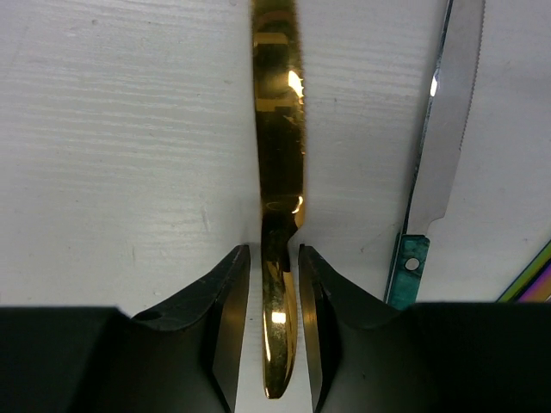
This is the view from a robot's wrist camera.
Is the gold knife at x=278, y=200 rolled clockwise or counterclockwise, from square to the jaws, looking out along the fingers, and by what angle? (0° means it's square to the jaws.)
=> 1 degree clockwise.
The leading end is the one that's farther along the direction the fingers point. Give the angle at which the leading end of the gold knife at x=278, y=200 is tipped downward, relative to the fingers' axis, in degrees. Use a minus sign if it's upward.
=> -61
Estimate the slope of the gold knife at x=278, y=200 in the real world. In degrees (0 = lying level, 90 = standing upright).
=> 2 degrees.
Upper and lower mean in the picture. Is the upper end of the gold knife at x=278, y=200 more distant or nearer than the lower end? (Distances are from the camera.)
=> Nearer.
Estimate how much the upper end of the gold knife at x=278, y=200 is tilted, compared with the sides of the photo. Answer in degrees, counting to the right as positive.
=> 0
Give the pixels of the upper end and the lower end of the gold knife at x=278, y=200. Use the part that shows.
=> x=279, y=0 and x=276, y=398
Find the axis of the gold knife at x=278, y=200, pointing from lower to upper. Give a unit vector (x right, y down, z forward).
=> [0.00, -0.94, -0.35]
